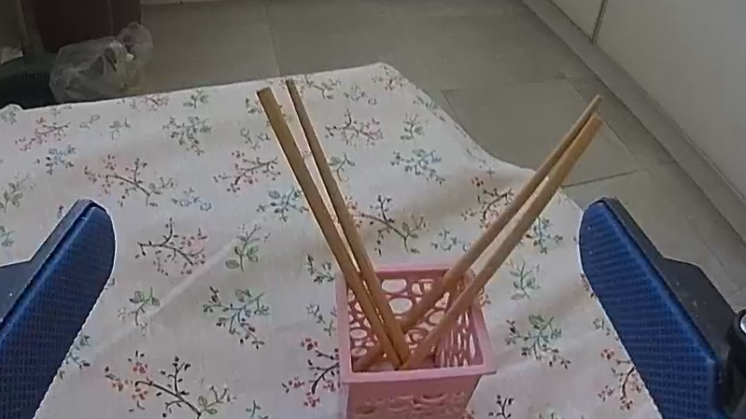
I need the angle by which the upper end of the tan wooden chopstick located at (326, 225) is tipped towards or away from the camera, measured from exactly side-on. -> 17° towards
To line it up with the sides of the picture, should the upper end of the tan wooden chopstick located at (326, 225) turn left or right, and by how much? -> Turn it 26° right
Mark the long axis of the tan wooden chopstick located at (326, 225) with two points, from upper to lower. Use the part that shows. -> (262, 88) and (394, 359)
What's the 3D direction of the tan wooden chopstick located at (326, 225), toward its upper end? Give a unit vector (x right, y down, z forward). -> (-0.40, -0.87, -0.28)
